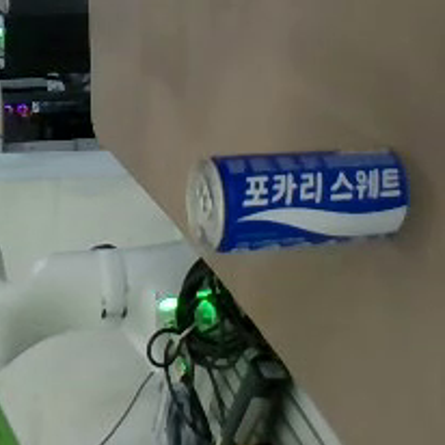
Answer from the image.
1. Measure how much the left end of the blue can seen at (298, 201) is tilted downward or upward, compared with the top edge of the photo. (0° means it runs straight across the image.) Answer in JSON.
{"direction": "down", "degrees": 4}
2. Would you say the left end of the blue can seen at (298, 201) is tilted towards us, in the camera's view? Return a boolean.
True
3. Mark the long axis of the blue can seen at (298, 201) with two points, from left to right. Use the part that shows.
(188, 208) and (406, 192)
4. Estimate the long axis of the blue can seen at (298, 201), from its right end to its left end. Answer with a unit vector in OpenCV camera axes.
[-0.93, 0.06, -0.37]
